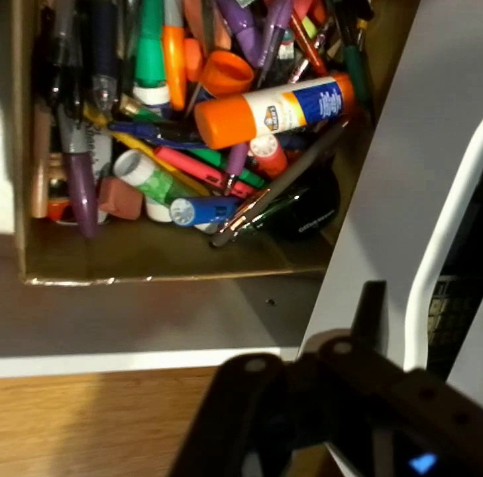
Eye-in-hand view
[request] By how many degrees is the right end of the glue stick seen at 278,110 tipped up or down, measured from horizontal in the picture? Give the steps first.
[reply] Ends: right 353,90; left 199,131
Result: Up by 15°
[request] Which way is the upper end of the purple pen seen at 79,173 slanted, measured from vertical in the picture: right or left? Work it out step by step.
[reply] Ends: upper 67,105; lower 90,238
Result: Left
